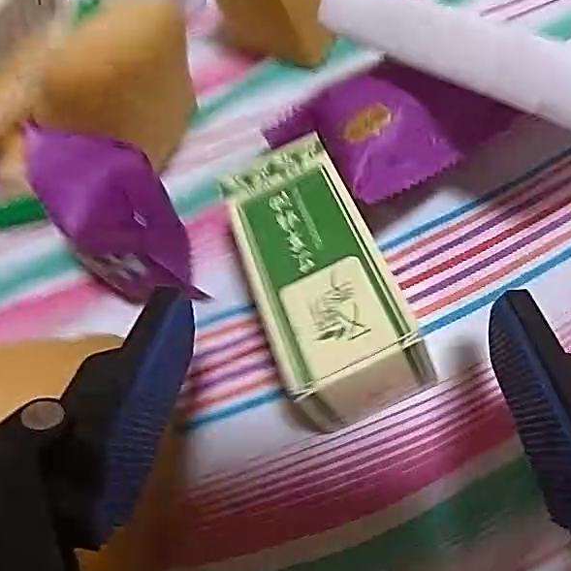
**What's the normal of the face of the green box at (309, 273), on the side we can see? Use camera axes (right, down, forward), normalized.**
x=-0.33, y=-0.47, z=-0.82

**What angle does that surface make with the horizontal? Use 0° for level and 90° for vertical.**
1 degree.

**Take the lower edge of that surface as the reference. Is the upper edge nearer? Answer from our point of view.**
No.

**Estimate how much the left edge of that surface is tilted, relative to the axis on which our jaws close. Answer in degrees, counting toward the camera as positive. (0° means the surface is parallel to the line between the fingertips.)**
-16

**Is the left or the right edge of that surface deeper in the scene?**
Left.

